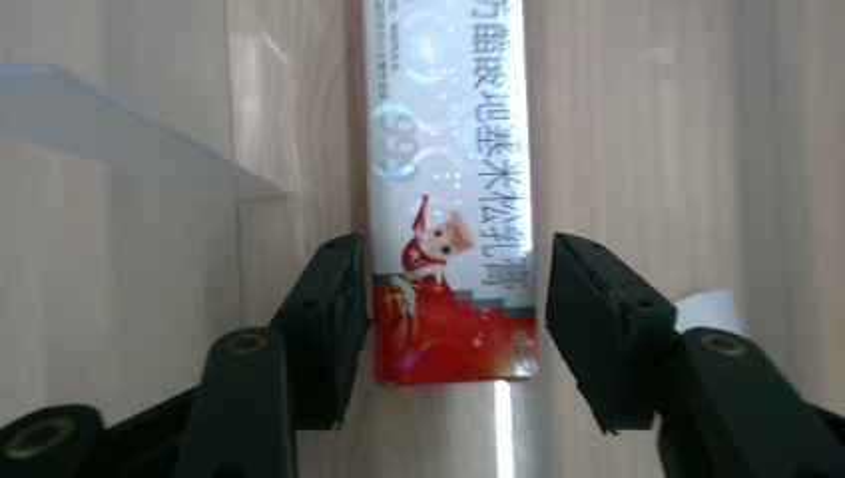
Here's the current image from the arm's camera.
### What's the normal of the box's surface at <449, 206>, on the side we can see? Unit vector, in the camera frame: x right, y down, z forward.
x=0.02, y=0.03, z=-1.00

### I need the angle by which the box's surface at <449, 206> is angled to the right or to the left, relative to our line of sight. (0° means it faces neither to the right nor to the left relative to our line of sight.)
5° right.

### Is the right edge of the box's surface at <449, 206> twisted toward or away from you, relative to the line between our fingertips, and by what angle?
1° away.

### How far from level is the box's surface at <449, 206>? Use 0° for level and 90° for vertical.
4°.

